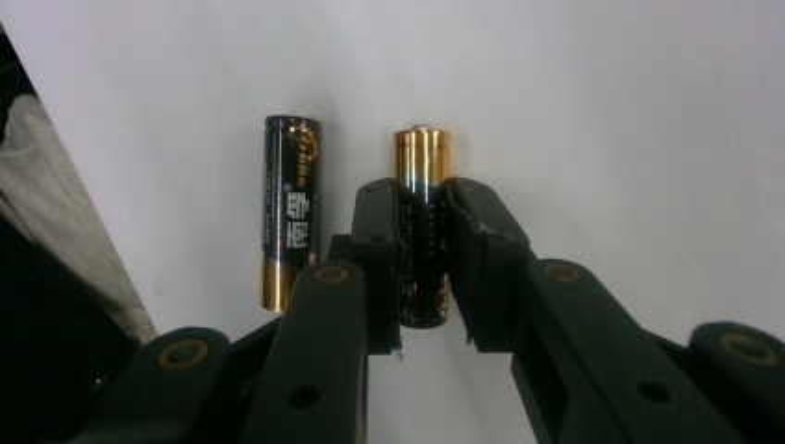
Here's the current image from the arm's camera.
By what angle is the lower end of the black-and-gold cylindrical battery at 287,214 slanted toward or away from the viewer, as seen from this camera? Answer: away by 8°
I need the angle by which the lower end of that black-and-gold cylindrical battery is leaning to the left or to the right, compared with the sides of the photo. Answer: left by 4°
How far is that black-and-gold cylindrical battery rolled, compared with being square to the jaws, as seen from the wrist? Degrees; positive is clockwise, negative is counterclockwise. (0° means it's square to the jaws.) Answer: 6
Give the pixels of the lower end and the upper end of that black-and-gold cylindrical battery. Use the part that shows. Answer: 281,311 and 294,116
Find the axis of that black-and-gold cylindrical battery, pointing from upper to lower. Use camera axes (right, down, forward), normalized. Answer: x=-0.10, y=0.99, z=0.13
